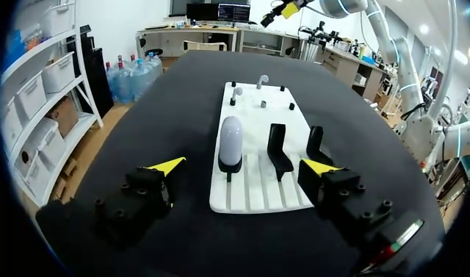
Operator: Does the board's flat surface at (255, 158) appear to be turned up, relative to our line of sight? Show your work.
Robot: Normal (right, down, forward): [0.07, -0.71, -0.70]
Result: yes
